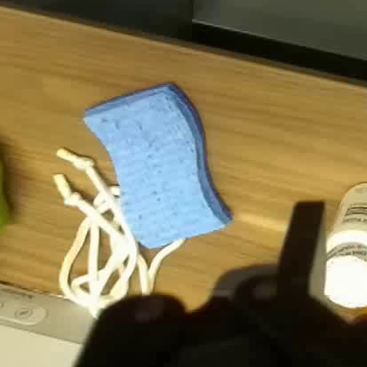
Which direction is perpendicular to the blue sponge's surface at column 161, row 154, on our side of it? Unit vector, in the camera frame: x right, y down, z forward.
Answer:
(-0.29, 0.46, -0.84)
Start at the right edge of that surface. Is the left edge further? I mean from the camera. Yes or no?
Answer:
yes
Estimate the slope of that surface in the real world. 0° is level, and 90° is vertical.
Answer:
9 degrees
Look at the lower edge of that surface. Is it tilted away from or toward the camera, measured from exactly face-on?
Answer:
away
